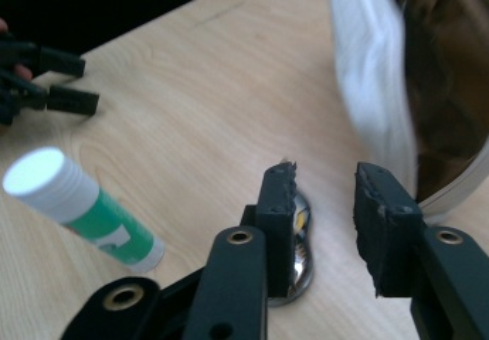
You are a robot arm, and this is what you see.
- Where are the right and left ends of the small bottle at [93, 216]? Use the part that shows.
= [158, 262] and [15, 161]
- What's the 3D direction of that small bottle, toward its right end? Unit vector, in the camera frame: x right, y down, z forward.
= x=0.25, y=0.58, z=0.78
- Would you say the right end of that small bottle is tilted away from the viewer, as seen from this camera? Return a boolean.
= True
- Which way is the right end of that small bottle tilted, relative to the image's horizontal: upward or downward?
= Down.
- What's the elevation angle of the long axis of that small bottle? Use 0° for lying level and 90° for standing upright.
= 88 degrees.
